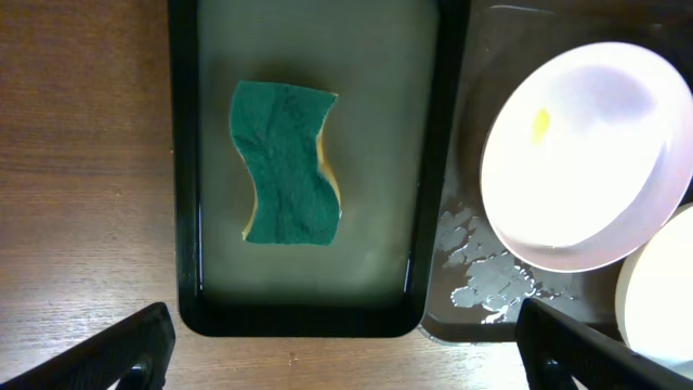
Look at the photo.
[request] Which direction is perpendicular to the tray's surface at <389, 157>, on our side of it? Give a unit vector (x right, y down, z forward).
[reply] (0.11, 0.22, -0.97)
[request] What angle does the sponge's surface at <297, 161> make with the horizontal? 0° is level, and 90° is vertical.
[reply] 2 degrees.
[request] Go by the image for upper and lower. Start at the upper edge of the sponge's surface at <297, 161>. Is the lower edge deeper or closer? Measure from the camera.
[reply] Deeper.
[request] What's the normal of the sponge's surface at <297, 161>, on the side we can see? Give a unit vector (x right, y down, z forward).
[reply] (0.10, 0.25, -0.96)
